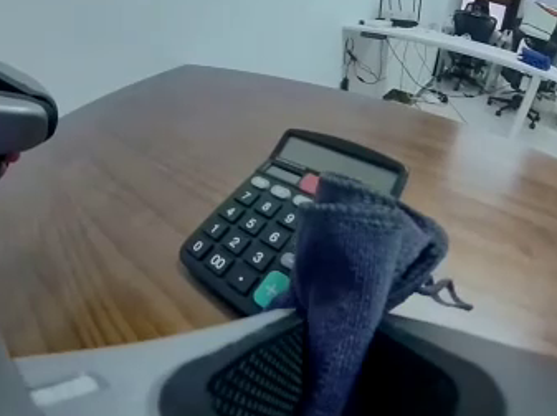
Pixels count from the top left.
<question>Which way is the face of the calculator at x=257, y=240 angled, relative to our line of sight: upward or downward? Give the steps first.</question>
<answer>Normal (right, down, forward): [-0.22, -0.60, -0.77]
Result: up</answer>
